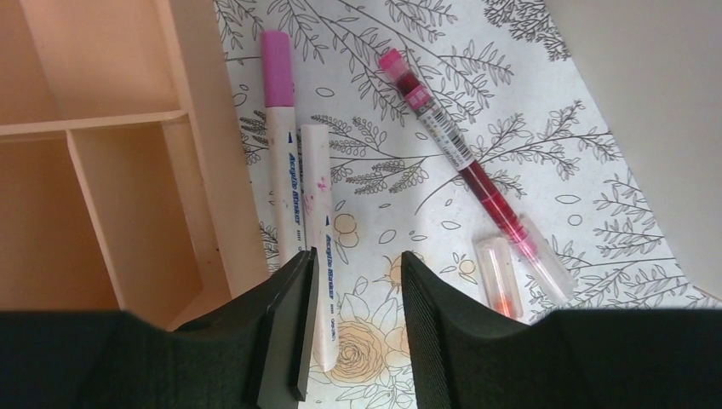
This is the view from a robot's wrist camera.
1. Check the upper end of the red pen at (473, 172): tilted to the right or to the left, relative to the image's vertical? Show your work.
Ends: upper (384, 55); lower (569, 299)
Result: Left
